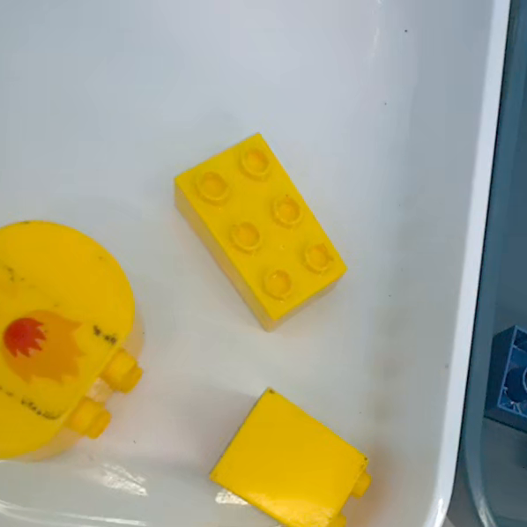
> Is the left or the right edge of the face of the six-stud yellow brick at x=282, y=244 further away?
The right edge
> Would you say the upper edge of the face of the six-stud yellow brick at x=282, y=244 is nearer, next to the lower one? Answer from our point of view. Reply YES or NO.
NO
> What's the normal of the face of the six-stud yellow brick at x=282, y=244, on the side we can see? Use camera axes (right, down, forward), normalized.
x=0.13, y=-0.30, z=-0.95
